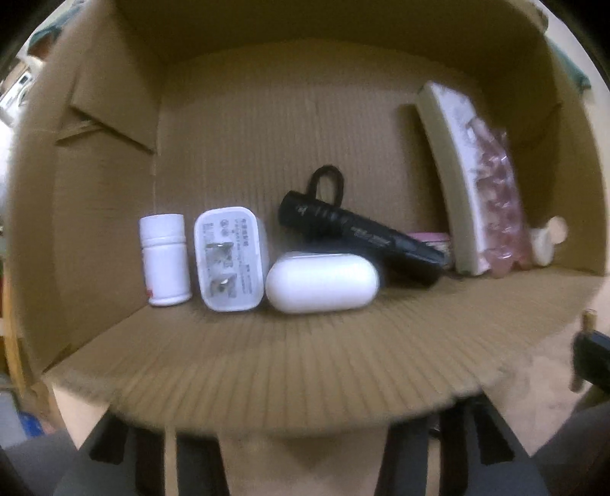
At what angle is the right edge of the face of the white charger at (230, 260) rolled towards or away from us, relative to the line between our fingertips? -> 0°
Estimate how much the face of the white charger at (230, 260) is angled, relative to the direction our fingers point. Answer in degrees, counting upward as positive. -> 14
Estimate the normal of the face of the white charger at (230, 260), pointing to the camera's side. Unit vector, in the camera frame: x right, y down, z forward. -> (0.02, -0.03, -1.00)
